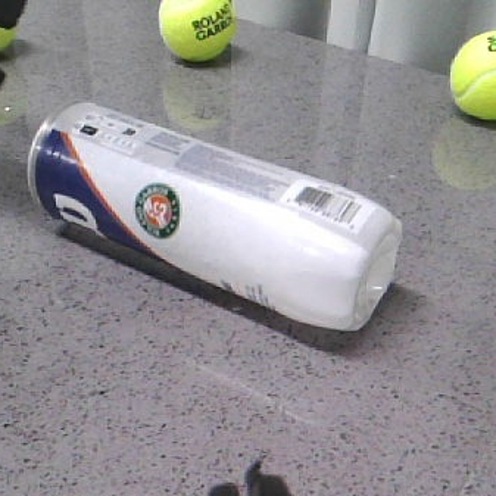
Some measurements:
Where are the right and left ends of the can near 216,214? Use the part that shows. 389,287 and 34,136
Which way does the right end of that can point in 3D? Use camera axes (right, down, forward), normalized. x=0.84, y=0.36, z=-0.41
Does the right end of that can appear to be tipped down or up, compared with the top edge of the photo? down
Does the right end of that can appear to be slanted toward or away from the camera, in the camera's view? toward
